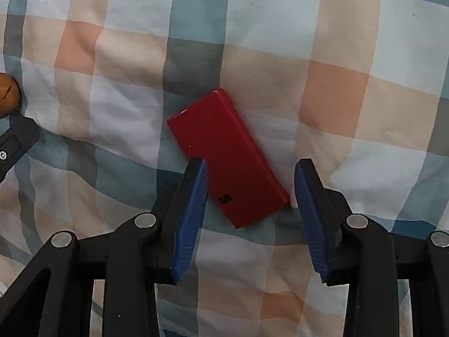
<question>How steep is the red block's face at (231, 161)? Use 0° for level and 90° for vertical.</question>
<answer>2°.</answer>
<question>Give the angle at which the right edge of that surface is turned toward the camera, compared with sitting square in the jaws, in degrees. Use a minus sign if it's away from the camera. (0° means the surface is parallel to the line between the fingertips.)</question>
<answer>7</answer>
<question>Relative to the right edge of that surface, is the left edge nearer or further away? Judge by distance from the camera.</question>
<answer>Further away.</answer>
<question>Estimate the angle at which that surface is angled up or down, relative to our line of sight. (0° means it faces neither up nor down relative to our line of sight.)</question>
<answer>21° down.</answer>
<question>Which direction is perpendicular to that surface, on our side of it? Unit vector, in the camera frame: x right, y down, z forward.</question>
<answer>(-0.19, 0.38, -0.90)</answer>
